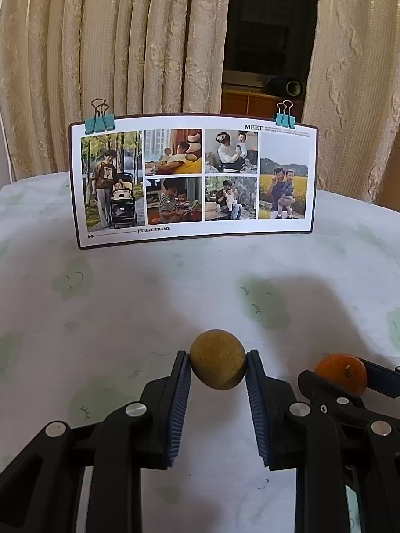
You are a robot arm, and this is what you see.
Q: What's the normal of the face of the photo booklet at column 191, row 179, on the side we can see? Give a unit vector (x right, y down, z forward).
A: x=0.19, y=0.35, z=-0.92
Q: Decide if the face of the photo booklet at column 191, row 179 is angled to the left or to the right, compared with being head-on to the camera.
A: right
